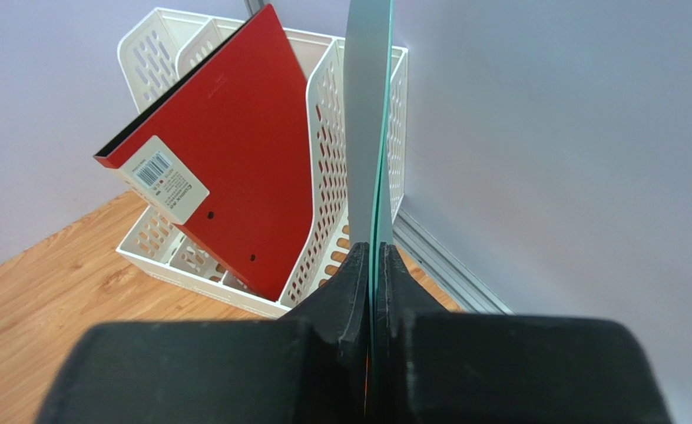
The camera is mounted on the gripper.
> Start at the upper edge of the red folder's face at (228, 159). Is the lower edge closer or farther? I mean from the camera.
Farther
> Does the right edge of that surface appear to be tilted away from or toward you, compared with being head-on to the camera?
Away
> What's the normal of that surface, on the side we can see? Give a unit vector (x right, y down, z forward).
x=0.83, y=0.20, z=-0.53
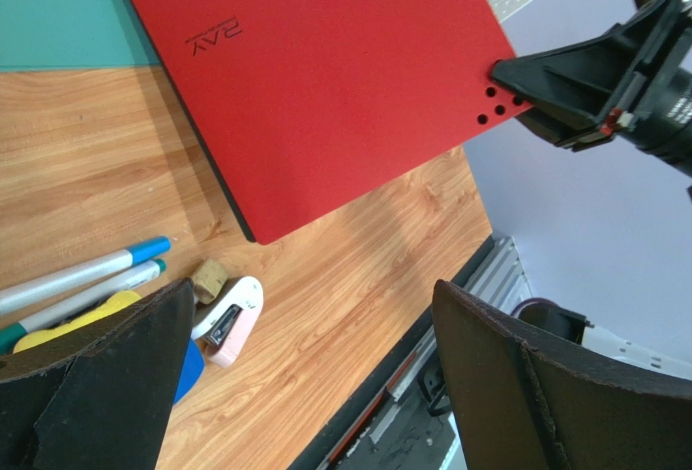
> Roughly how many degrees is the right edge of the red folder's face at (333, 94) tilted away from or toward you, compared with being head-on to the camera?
0 degrees
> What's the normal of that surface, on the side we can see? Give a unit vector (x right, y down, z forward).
x=0.03, y=0.02, z=-1.00
